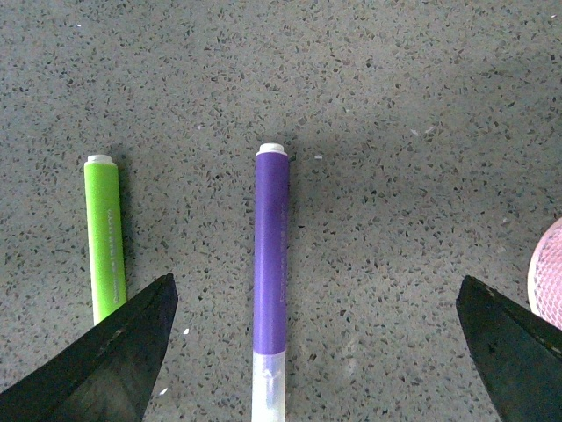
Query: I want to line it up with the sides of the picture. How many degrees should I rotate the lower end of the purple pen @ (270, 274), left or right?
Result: Turn it 2° right
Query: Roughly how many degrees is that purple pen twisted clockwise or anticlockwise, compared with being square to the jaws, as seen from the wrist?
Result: 1° clockwise
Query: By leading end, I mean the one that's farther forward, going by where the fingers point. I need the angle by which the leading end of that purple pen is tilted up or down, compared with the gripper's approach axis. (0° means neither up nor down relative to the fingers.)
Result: 55° up
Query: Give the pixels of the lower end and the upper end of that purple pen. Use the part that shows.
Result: (266, 421) and (274, 143)
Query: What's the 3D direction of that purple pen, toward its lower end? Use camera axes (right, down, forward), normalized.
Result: [-0.03, 0.99, -0.11]
